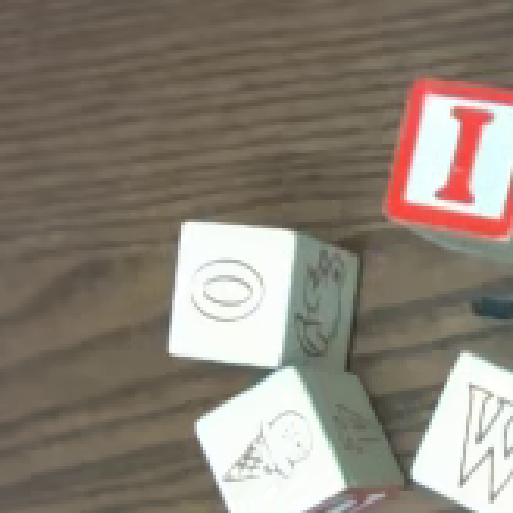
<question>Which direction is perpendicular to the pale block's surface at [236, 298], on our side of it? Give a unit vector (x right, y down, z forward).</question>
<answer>[-0.55, -0.19, -0.81]</answer>
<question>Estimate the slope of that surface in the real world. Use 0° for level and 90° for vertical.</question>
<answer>1 degree</answer>
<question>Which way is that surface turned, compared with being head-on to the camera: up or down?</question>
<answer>Up</answer>
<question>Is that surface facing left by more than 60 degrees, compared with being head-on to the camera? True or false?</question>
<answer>False</answer>
